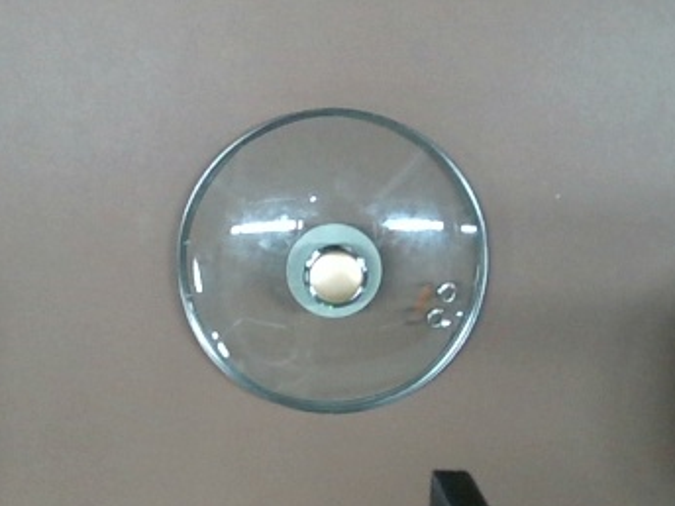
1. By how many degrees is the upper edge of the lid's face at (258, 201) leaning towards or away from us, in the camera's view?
4 degrees towards us
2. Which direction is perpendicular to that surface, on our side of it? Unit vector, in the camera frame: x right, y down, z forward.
x=0.06, y=0.14, z=-0.99
